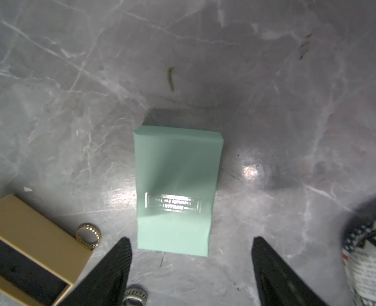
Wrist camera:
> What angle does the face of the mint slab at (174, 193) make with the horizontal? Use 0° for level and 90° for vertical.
0°.
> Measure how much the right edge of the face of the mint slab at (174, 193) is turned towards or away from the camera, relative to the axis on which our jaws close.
Towards the camera by 3°.
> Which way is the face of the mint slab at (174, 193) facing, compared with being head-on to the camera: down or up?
Down.
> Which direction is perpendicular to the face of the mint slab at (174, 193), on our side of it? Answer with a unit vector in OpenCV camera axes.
x=-0.04, y=0.33, z=-0.94
